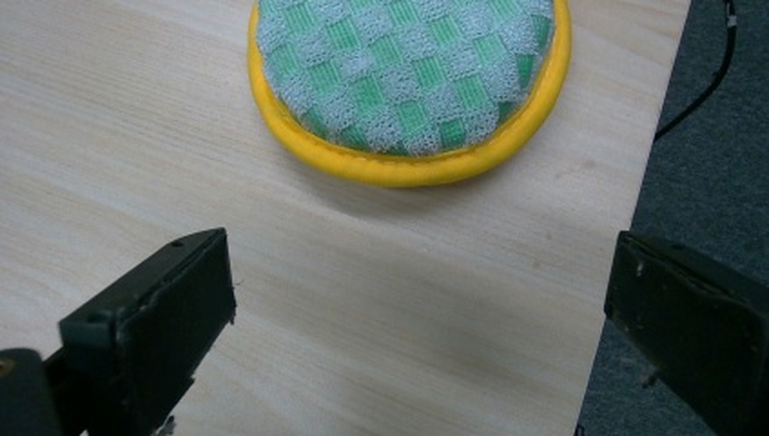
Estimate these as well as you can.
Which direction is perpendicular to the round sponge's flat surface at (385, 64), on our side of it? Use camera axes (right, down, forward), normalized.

[-0.06, -0.18, -0.98]

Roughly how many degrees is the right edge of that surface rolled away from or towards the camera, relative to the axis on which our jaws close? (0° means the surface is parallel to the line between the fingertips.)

4° towards

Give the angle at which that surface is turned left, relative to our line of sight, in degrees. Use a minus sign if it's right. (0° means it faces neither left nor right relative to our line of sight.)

4

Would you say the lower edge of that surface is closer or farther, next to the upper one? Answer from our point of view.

Closer

